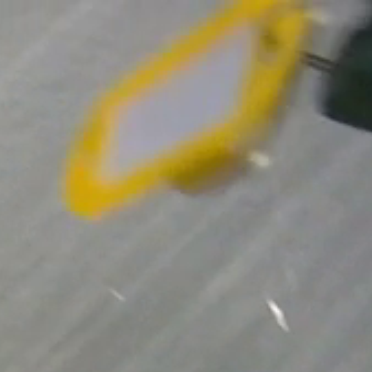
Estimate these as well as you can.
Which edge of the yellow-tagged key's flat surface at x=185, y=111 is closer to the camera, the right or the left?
the right edge
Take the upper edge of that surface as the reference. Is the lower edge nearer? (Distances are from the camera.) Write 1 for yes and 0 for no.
1
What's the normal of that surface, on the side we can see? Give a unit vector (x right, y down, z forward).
x=-0.74, y=-0.36, z=-0.57
